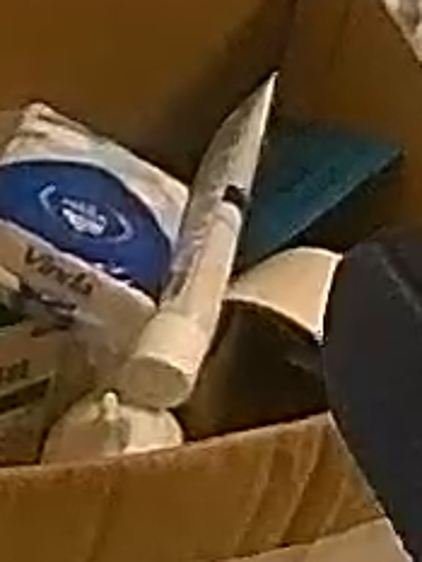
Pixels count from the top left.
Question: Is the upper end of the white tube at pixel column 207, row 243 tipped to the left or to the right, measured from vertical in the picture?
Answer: to the right

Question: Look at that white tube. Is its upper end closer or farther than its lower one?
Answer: farther

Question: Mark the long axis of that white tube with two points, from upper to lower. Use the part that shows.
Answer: column 259, row 71 and column 150, row 412

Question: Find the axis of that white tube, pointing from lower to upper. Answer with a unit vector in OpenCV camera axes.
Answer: [0.22, -0.72, 0.66]

